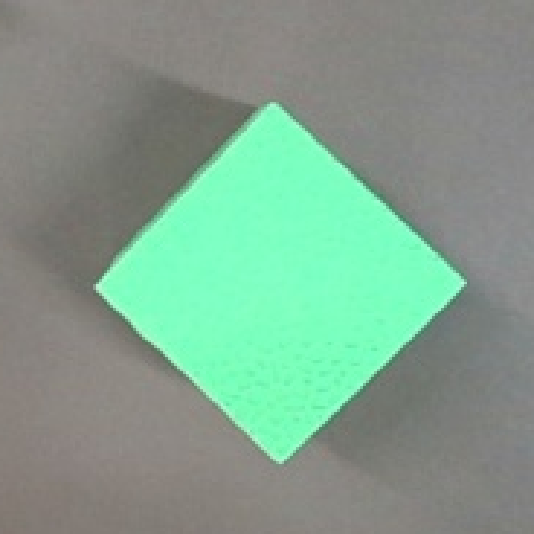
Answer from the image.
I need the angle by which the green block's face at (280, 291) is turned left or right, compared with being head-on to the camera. right by 3°
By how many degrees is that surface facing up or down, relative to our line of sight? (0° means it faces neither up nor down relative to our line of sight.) down by 8°
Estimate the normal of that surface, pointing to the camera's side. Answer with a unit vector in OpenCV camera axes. [0.05, 0.11, -0.99]
